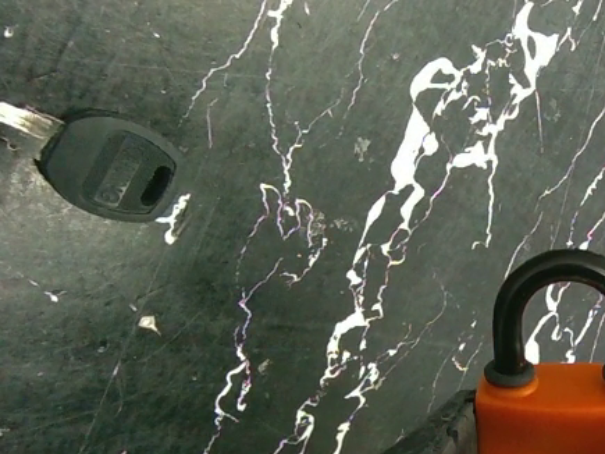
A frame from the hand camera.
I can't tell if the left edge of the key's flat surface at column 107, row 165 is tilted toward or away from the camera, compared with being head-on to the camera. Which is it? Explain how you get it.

Normal (right, down, forward): (0.42, 0.37, -0.83)
Result: Toward the camera.

